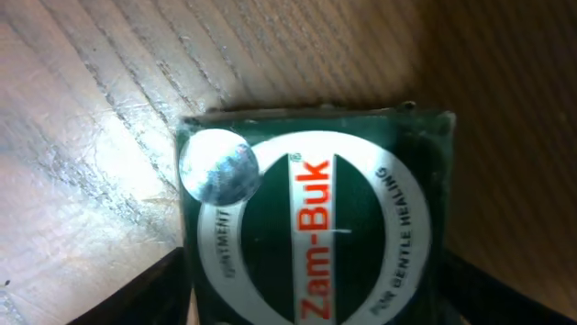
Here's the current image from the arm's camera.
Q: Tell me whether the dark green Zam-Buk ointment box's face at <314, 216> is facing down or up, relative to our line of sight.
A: down
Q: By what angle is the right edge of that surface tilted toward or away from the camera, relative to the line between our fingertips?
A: away by 1 degree
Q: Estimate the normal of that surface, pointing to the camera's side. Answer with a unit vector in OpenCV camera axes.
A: [0.00, 0.20, -0.98]
